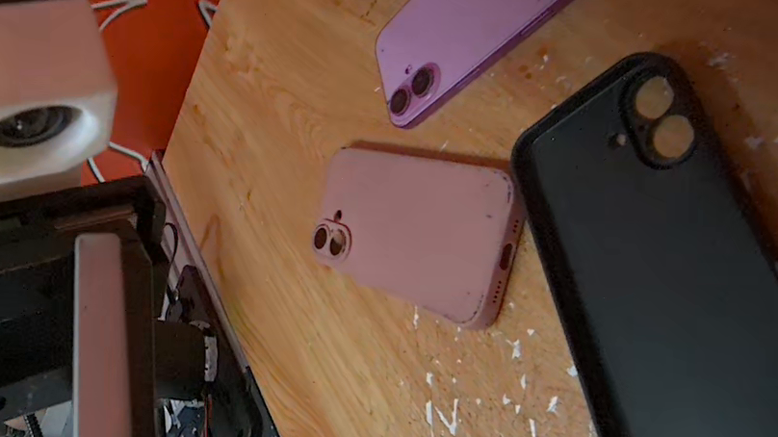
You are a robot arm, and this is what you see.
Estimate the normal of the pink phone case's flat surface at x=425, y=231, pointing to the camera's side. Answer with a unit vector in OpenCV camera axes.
(-0.76, -0.18, -0.63)
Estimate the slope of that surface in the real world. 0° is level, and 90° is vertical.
0 deg
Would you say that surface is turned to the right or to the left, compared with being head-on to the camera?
To the left
